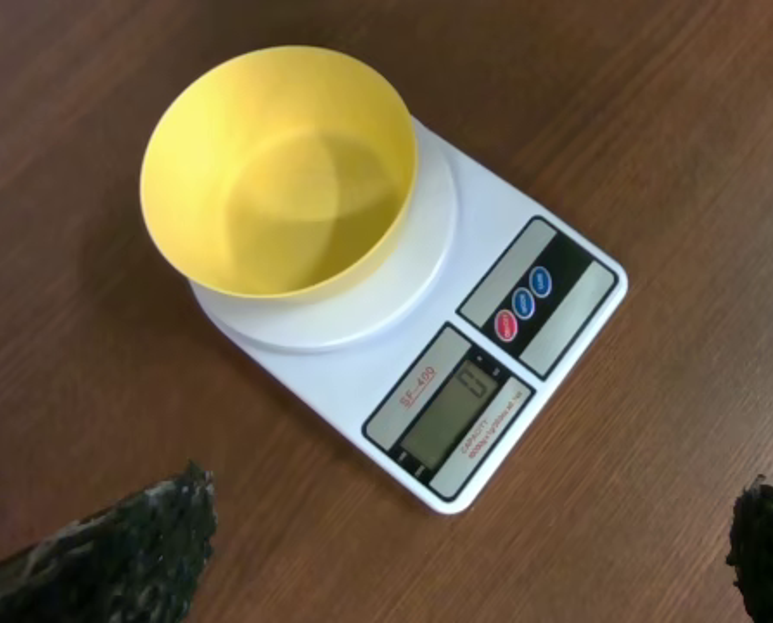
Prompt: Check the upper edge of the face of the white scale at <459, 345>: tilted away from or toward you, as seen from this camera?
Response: Away

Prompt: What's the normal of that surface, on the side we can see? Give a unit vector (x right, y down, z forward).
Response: (-0.12, -0.22, -0.97)

